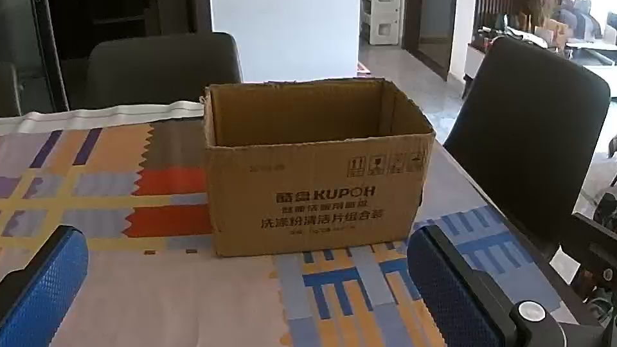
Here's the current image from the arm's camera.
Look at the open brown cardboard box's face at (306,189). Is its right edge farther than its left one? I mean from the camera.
yes

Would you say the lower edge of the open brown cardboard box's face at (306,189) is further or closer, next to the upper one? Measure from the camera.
further

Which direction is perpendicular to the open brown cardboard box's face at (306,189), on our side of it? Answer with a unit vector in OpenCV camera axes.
x=0.16, y=0.60, z=-0.78

